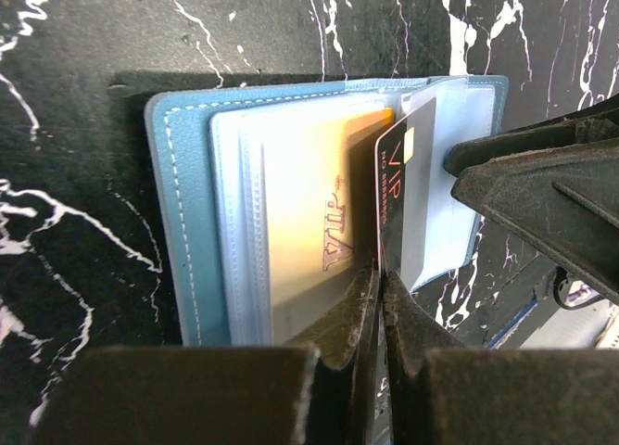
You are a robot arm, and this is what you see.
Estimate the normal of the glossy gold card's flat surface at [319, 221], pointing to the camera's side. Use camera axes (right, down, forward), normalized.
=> x=0.59, y=0.34, z=-0.73
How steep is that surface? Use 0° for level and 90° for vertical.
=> 3 degrees
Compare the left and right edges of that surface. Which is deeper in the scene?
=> Right
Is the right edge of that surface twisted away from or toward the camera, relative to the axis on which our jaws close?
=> Away
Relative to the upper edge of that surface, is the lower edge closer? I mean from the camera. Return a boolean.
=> False
